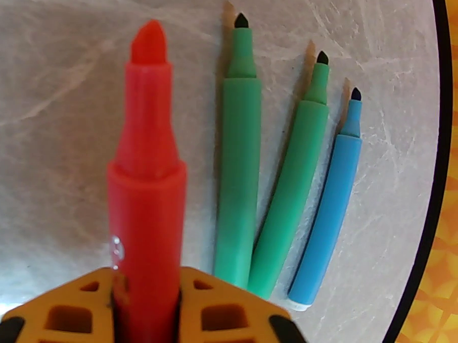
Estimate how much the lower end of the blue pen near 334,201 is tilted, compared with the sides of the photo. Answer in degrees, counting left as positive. 16
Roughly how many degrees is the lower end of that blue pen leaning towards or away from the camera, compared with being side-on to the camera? 6 degrees away from the camera.
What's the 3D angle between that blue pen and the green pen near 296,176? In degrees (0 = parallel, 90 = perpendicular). 5 degrees.
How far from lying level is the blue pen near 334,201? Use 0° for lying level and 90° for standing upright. 0 degrees.
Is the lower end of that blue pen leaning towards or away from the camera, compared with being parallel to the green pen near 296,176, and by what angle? 5 degrees away from the camera.
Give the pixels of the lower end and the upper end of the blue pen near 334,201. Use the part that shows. 294,309 and 357,88
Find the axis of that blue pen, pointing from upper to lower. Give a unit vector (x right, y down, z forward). x=-0.24, y=0.97, z=0.08
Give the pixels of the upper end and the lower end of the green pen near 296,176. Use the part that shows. 324,52 and 252,294
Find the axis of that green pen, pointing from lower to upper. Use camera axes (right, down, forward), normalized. x=0.29, y=-0.96, z=-0.01
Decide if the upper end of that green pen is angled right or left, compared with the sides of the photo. Right.
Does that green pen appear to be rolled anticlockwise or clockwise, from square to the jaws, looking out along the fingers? Clockwise.
